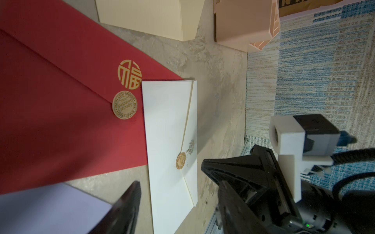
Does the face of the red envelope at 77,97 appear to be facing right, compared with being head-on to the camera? yes
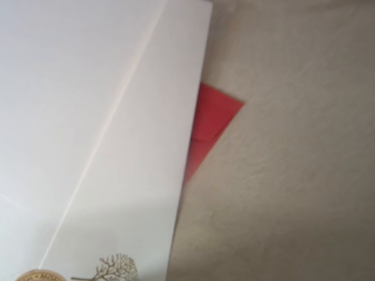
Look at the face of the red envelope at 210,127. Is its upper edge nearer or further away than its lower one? further away
